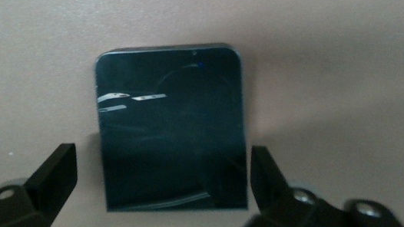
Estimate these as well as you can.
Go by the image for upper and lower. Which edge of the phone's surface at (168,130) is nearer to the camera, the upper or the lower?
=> the upper edge
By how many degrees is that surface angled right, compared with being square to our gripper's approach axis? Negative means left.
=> -5
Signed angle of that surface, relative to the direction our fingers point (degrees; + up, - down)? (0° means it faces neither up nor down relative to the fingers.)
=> 3
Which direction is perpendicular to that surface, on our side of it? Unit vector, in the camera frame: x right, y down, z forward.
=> (-0.04, 0.28, -0.96)
